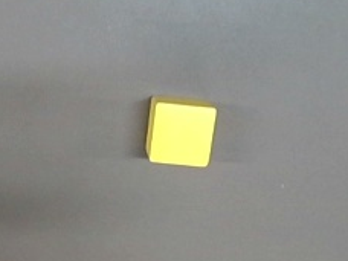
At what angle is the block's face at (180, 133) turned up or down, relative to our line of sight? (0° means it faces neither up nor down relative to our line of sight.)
10 degrees down
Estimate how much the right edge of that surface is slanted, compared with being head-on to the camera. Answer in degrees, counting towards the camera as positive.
-5
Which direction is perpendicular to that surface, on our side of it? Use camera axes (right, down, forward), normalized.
(0.08, 0.17, -0.98)
